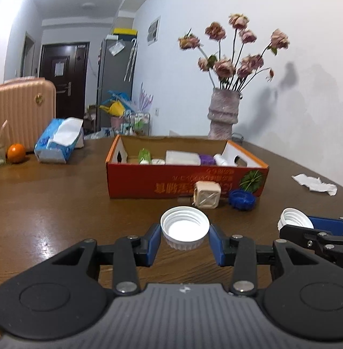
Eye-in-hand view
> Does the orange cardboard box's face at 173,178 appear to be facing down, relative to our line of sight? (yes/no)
yes
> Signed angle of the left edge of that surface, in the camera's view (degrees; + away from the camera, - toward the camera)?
-11
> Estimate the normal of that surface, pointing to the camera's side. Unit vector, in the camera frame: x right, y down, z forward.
x=0.15, y=0.44, z=-0.89
